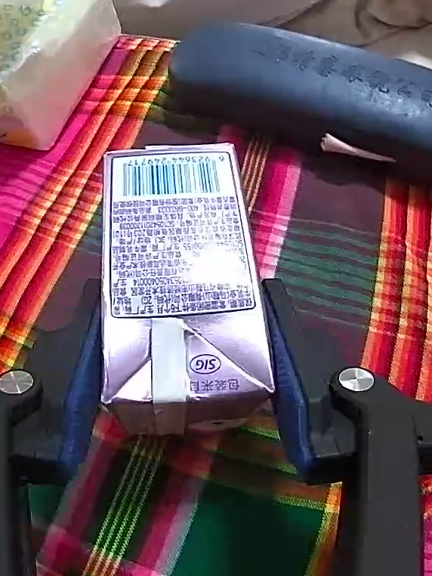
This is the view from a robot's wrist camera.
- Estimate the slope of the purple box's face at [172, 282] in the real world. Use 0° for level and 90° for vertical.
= 7 degrees
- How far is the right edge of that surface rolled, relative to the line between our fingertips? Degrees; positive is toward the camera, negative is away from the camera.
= 1
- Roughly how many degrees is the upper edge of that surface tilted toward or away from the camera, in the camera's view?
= Away by 27 degrees
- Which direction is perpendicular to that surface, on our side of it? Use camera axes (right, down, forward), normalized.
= [0.06, -0.44, -0.90]
